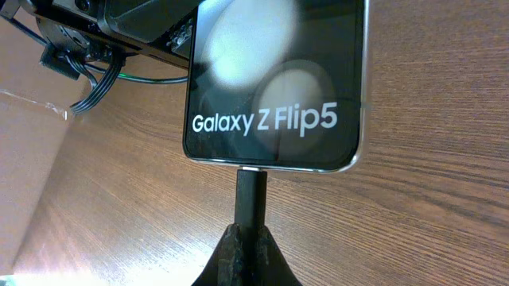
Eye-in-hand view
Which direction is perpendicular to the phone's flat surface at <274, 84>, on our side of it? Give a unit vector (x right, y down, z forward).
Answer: x=-0.52, y=-0.06, z=-0.85
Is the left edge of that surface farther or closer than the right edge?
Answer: farther
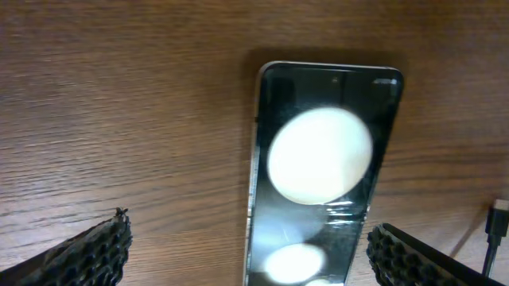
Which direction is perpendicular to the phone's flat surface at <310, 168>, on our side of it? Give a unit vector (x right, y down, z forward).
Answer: x=0.12, y=0.40, z=-0.91
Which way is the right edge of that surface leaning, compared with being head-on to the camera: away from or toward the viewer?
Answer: away
